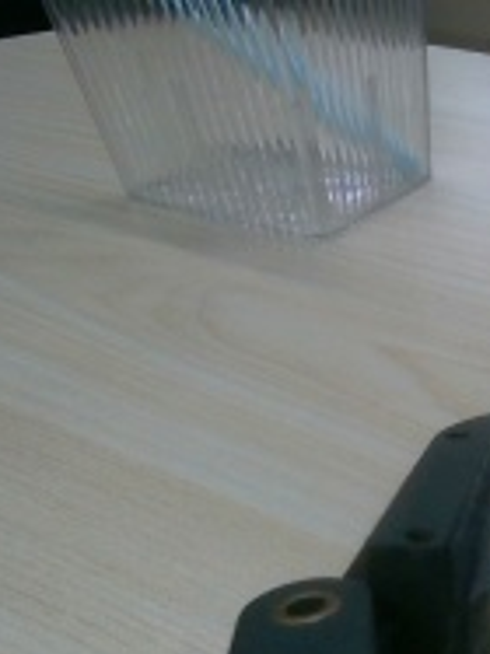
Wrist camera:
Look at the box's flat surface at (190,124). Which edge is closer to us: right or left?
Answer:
Right.
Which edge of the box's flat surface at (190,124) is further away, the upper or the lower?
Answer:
Lower.
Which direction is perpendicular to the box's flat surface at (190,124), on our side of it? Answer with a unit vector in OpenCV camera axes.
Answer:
x=-0.68, y=0.53, z=-0.51
